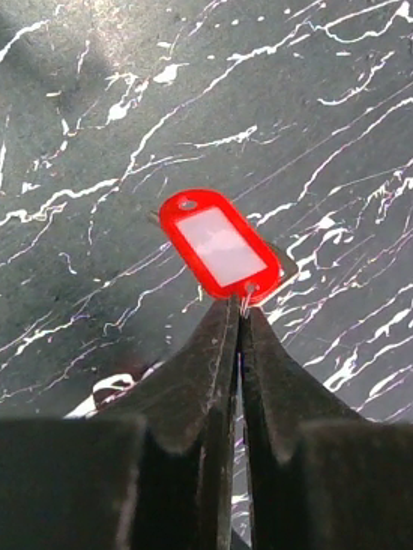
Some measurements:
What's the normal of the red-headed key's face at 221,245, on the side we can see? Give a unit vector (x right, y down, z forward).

(-0.11, -0.49, -0.86)

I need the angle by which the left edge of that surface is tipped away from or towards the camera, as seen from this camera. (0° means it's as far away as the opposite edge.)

6° away

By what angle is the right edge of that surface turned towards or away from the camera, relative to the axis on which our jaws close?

3° towards

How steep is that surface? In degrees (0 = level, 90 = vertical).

77°

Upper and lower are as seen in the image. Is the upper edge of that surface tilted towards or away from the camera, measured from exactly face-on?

Away

